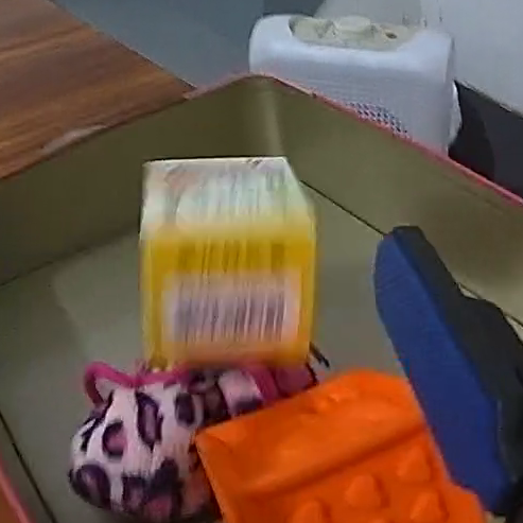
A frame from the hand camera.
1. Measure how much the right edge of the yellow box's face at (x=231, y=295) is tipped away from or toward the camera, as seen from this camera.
Away by 5°
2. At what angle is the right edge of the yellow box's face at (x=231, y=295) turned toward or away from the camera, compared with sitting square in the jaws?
0°
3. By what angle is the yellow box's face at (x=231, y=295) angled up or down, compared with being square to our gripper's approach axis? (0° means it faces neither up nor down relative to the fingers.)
Up by 10°
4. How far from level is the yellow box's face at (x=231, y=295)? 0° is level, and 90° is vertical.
69°
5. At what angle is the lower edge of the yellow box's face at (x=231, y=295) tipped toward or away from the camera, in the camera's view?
Away by 25°
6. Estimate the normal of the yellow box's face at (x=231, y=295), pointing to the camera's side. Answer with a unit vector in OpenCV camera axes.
x=0.13, y=0.37, z=-0.92
